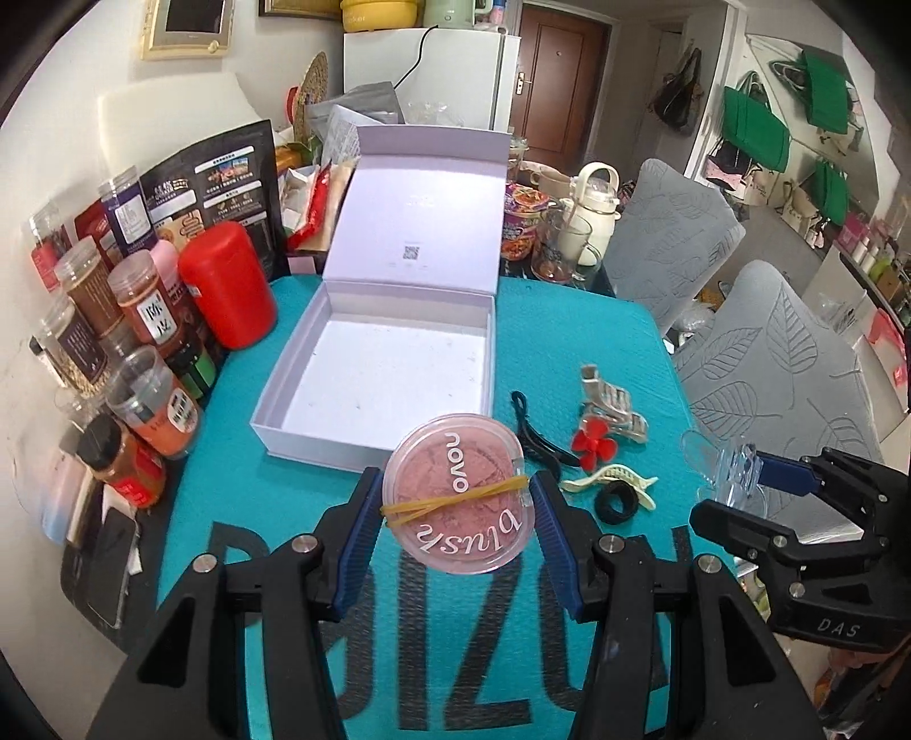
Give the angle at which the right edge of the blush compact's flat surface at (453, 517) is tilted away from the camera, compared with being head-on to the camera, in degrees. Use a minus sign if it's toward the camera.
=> 11
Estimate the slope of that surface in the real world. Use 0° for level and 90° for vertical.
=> 13 deg
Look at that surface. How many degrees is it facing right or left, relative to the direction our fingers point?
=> 13 deg right
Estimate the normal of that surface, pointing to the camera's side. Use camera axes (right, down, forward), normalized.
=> (0.19, -0.47, -0.86)
